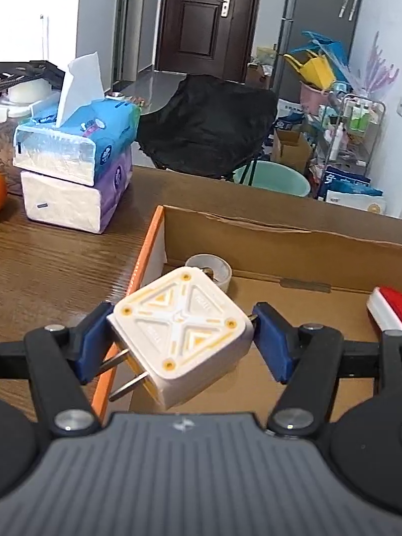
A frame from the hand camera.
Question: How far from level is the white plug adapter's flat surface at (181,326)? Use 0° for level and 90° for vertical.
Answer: 7°.

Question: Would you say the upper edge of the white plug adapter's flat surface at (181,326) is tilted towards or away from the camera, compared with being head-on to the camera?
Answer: Away from the camera.

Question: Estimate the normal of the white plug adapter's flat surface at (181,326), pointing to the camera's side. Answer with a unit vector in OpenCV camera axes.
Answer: (0.03, -0.72, -0.69)

